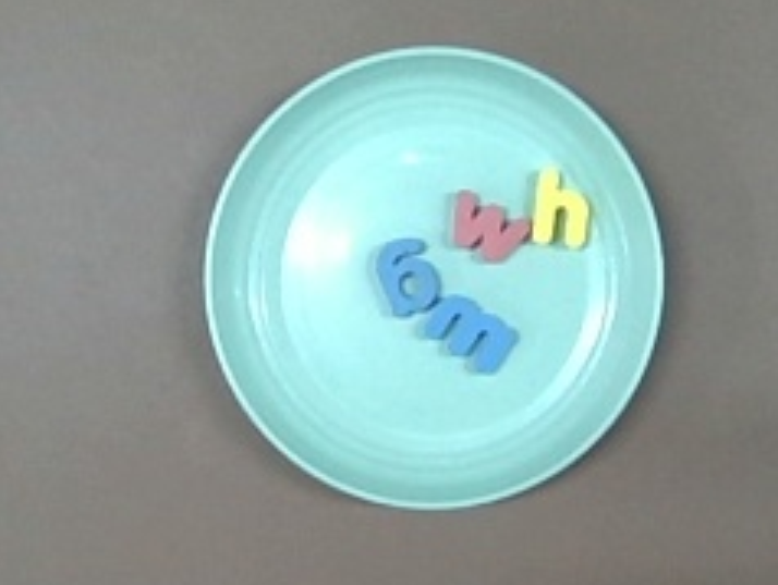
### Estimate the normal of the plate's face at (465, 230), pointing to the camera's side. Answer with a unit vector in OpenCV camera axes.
[-0.04, -0.01, -1.00]

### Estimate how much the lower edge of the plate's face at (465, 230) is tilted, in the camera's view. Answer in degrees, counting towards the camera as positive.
3

